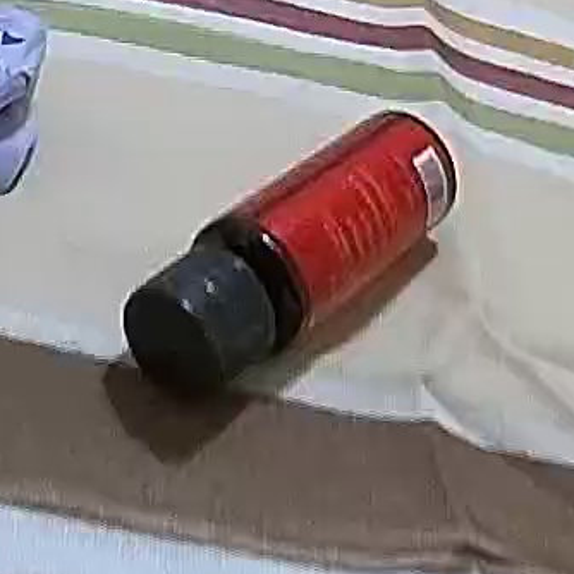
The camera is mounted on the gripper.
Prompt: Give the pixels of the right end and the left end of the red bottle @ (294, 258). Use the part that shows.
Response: (442, 139) and (141, 374)

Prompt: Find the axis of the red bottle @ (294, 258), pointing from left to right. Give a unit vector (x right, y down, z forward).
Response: [0.63, -0.48, 0.61]

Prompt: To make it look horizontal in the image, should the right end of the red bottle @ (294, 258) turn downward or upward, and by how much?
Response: turn it 38° downward

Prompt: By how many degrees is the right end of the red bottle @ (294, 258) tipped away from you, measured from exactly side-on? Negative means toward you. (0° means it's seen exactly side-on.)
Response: 41

